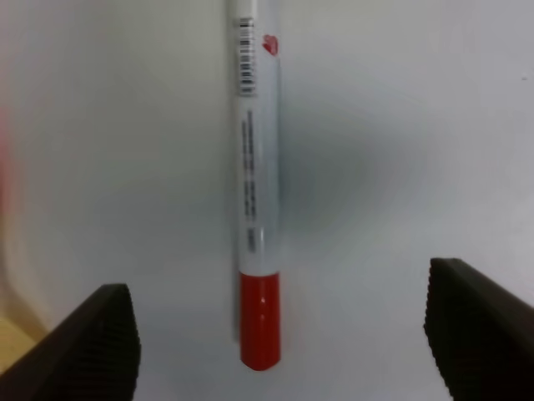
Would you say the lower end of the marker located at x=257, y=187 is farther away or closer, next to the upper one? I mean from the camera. farther away
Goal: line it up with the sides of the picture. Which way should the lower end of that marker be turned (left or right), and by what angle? turn it left by 1°
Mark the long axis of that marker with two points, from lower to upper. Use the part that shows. x=260, y=370 and x=254, y=0
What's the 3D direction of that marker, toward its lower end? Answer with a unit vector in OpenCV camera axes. [0.01, 0.97, 0.24]
